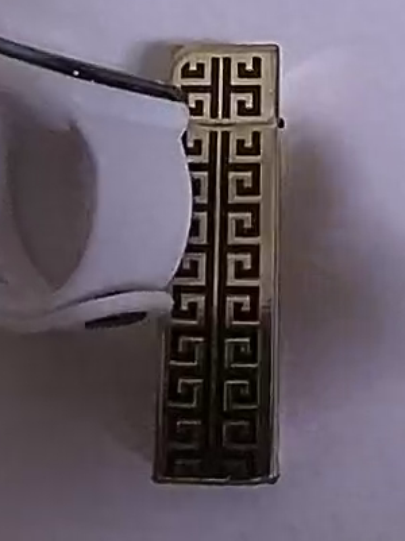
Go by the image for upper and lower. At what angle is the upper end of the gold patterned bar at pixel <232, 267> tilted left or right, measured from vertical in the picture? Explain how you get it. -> Ends: upper <244, 44>; lower <215, 486>
Result: 4° right
